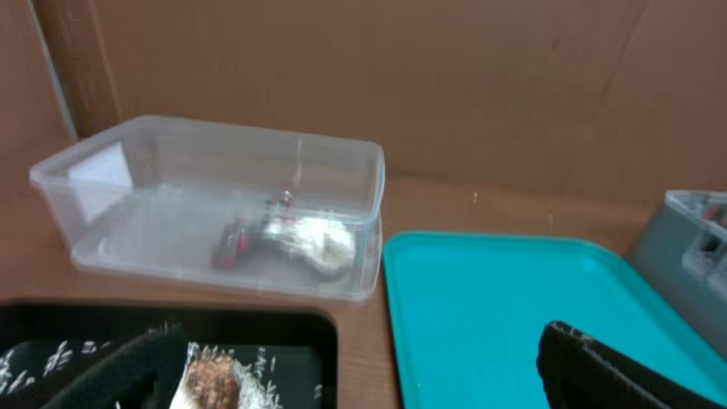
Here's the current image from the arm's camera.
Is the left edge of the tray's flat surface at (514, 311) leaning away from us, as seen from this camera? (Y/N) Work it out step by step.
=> Normal (right, down, forward): x=0.10, y=-0.86, z=-0.51
Result: N
